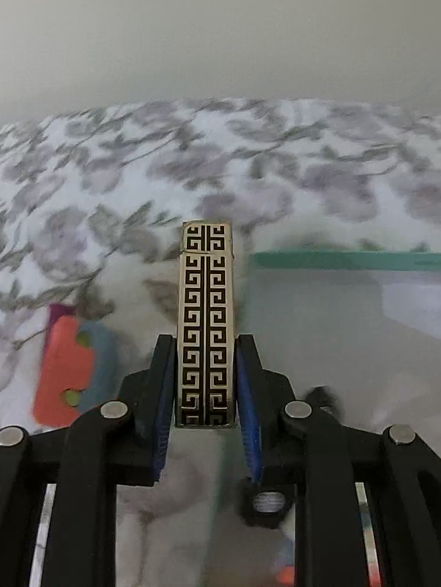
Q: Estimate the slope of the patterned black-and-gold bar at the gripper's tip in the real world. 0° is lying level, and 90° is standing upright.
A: 8 degrees.
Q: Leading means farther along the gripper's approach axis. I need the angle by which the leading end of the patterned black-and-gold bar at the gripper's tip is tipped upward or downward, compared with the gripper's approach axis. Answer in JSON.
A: {"direction": "up", "degrees": 47}
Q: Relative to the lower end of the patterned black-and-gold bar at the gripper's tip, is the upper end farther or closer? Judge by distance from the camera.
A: Farther.
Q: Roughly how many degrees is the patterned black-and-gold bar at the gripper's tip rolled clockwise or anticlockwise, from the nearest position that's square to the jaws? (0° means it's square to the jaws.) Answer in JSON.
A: {"direction": "clockwise", "degrees": 2}
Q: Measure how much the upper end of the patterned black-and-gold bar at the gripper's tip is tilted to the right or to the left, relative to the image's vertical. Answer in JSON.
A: {"direction": "right", "degrees": 1}
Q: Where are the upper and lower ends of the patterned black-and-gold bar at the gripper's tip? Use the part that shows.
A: x=208, y=221 and x=204, y=427
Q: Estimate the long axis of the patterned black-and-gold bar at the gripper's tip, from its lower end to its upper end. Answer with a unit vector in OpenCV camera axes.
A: (0.00, -0.93, 0.36)
